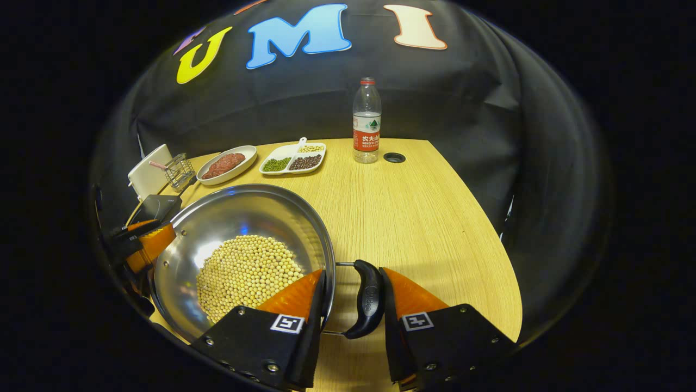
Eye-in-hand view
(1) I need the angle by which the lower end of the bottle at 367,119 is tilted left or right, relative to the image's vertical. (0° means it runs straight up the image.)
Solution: left by 1°
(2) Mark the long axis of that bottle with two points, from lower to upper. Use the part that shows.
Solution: 366,163 and 367,77
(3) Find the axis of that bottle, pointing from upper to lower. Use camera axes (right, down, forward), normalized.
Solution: x=0.01, y=0.86, z=0.51
